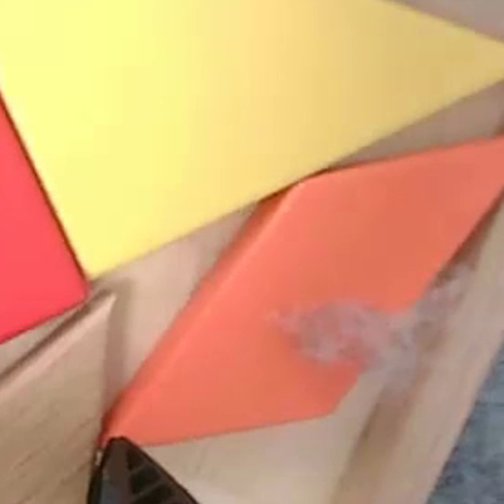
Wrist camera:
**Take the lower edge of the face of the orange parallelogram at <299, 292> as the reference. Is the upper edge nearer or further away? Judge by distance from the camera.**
nearer

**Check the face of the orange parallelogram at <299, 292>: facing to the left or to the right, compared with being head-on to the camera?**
to the right

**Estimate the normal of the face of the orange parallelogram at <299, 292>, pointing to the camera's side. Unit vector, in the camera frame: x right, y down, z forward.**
(0.37, 0.18, -0.91)

